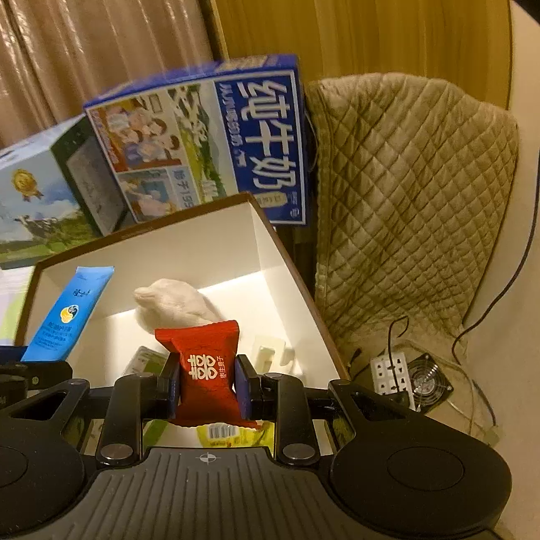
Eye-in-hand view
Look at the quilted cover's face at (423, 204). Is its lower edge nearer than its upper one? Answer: no
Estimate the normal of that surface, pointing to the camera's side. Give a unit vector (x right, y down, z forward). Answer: (0.06, 0.63, -0.78)
